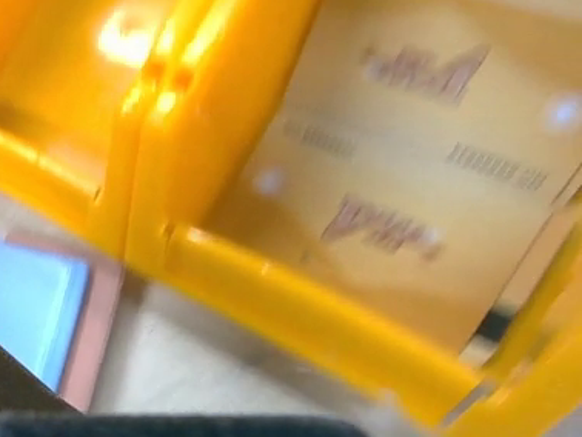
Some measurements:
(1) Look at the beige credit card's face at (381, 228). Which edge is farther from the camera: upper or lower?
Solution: upper
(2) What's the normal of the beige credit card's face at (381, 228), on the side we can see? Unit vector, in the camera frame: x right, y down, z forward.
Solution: [-0.11, -0.20, -0.97]
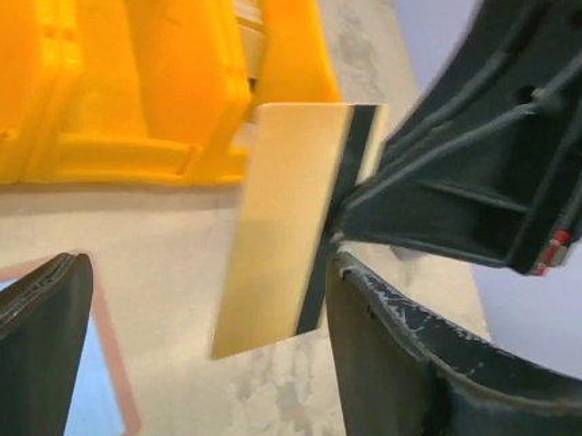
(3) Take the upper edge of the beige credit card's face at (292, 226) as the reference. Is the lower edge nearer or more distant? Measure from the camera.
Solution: more distant
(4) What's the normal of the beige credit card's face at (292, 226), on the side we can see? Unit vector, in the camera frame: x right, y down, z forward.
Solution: [0.58, 0.42, -0.70]
